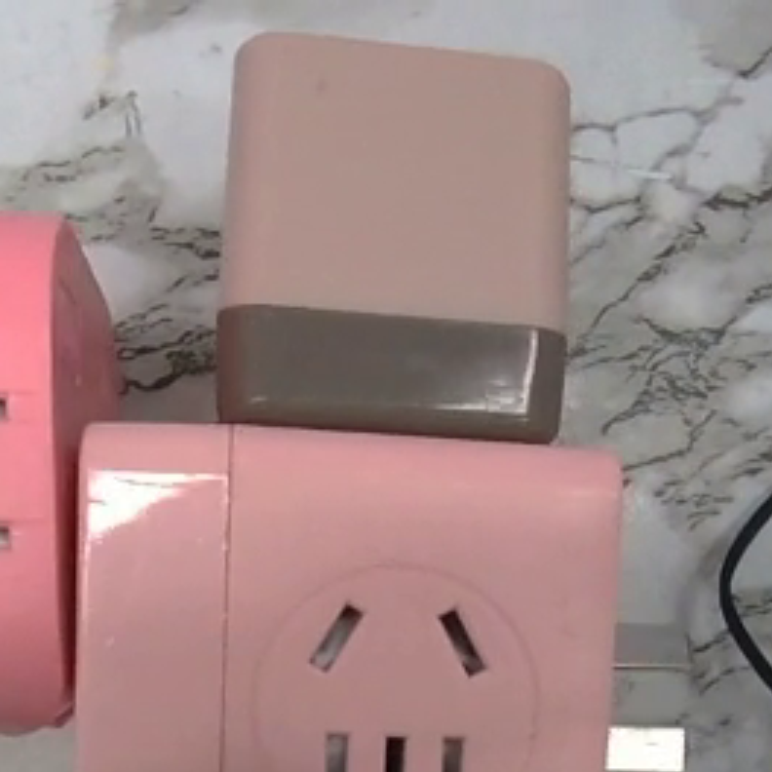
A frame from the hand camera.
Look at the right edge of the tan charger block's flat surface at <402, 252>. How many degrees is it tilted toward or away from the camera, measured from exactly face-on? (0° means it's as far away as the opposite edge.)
6 degrees away from the camera

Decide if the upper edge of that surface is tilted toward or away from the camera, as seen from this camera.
away from the camera

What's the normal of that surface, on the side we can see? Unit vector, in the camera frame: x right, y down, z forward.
(0.09, -0.29, -0.95)

